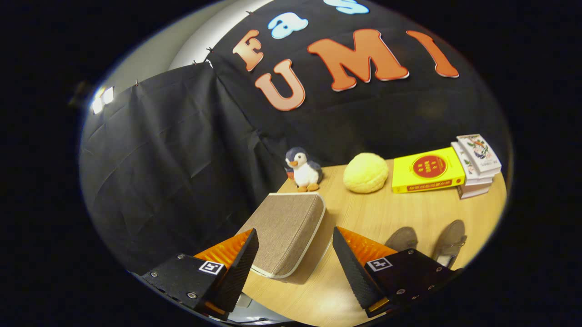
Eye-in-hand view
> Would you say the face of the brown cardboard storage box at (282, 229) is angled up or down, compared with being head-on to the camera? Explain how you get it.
Normal (right, down, forward): x=-0.45, y=-0.79, z=-0.42
Result: Up
